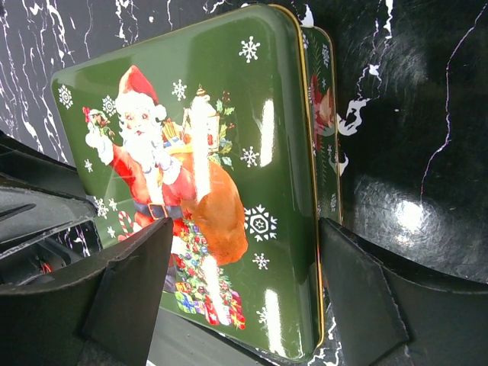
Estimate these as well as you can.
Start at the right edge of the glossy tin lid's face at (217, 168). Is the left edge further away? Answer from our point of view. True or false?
true
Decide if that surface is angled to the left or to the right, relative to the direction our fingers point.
to the left
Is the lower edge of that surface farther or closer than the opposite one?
farther
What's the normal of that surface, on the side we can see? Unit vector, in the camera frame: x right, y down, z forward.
x=-0.53, y=0.28, z=-0.80
